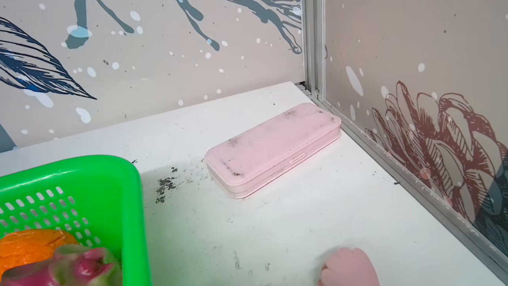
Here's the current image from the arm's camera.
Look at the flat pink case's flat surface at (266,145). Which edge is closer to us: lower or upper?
the lower edge

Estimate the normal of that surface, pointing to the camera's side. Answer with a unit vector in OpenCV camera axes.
(-0.15, -0.81, -0.57)

